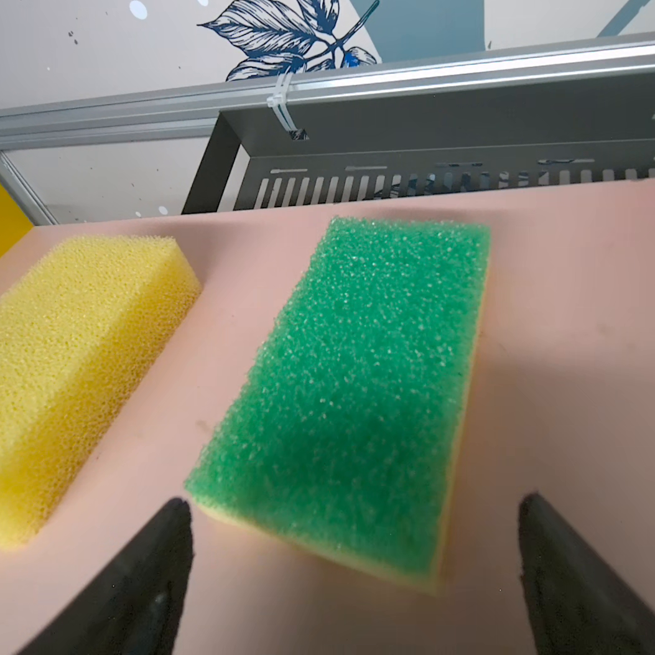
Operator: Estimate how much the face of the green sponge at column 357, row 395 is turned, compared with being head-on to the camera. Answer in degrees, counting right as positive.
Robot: -13
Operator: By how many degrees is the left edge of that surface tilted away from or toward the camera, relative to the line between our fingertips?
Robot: Away by 12°.
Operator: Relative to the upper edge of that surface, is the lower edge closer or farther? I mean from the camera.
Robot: Closer.
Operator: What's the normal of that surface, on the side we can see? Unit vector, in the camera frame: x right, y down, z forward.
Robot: x=-0.24, y=-0.64, z=-0.73
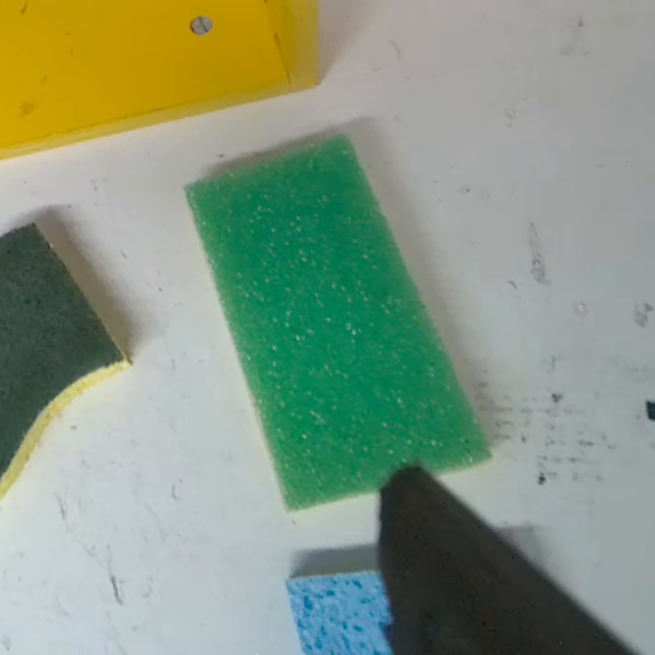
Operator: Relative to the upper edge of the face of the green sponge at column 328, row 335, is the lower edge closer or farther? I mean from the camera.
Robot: Closer.
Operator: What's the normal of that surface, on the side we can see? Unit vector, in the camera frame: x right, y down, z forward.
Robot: x=0.00, y=-0.21, z=-0.98
